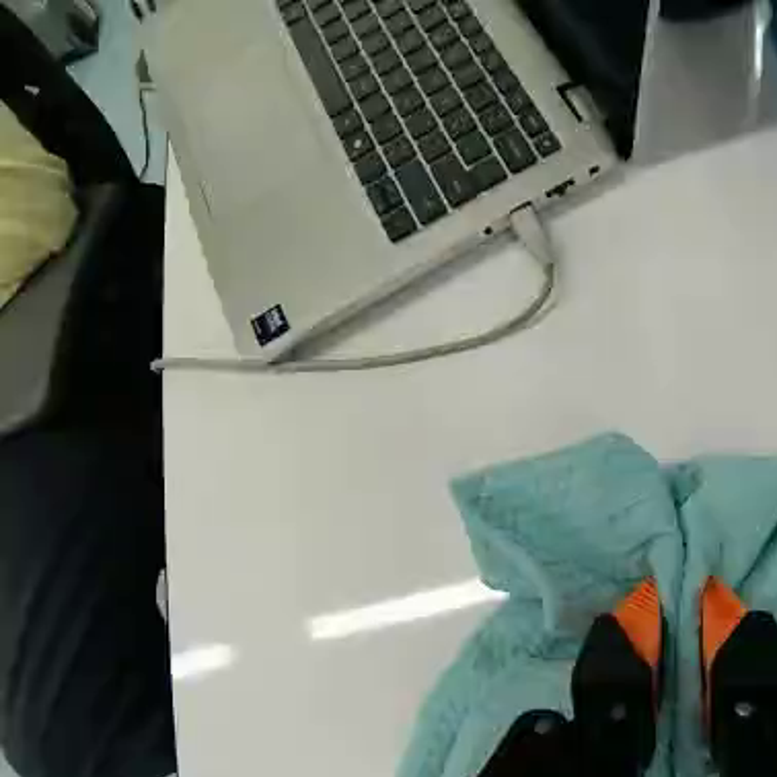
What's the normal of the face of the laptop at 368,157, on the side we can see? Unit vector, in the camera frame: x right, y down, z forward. (-0.56, -0.39, -0.73)
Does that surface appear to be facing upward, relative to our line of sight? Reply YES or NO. YES
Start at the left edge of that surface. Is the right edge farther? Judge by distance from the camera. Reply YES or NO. NO
